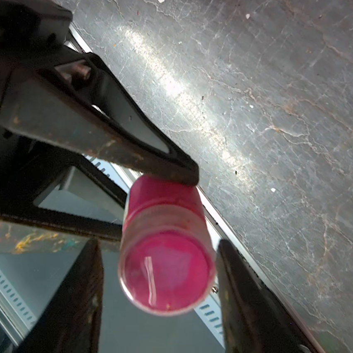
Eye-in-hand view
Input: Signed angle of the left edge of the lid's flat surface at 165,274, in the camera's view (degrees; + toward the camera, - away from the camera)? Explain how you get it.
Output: Normal (right, down, forward): [0.01, 0.46, -0.89]
Result: -2
